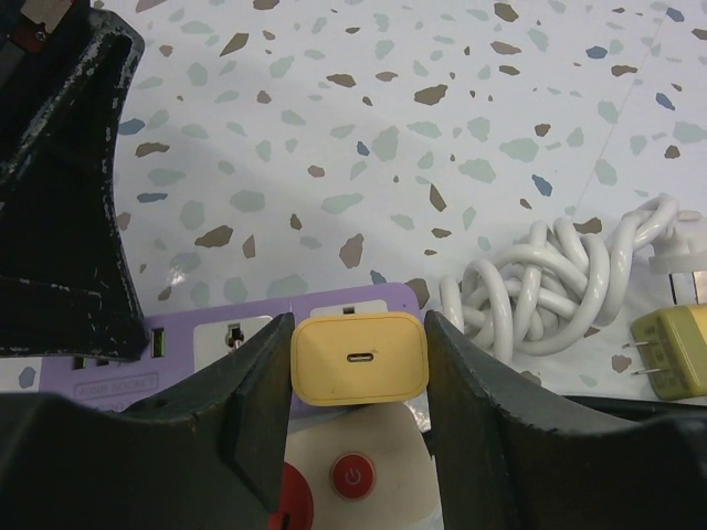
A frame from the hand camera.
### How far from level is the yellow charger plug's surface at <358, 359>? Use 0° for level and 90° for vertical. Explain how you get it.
Normal (right, down, forward): x=-0.01, y=-0.32, z=-0.95
Up: x=0.02, y=-0.40, z=-0.92
Result: 5 degrees

